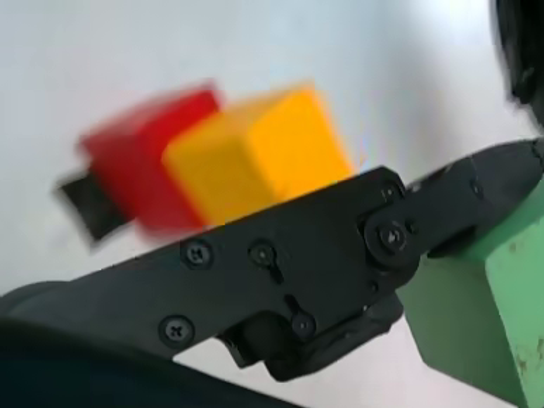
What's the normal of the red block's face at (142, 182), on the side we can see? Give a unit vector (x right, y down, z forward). x=-0.48, y=0.55, z=-0.68
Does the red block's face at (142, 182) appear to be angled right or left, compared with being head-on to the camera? Left
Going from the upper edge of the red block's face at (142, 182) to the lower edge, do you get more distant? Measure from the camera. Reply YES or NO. YES
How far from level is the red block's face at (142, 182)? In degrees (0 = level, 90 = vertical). 81°
